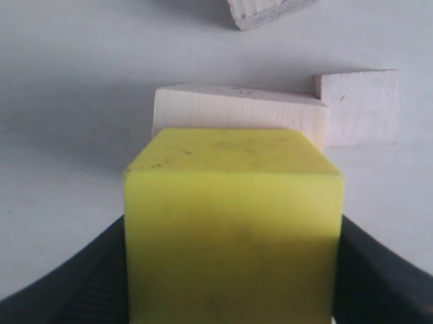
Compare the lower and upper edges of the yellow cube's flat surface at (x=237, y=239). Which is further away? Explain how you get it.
Normal (right, down, forward): (-0.03, 0.24, -0.97)
Result: Lower
